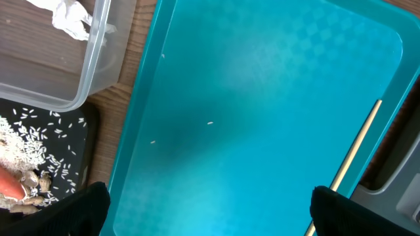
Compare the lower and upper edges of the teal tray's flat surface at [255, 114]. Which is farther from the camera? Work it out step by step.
Normal (right, down, forward): x=0.03, y=0.23, z=-0.97
Result: the lower edge
